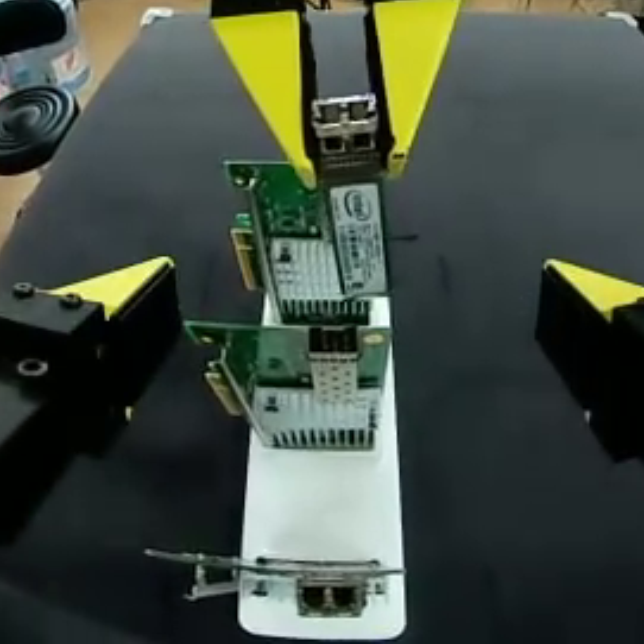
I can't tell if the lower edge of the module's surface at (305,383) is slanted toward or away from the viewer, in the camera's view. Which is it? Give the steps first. Normal (right, down, forward): [-0.03, 0.85, -0.53]
Result: Away from the viewer.
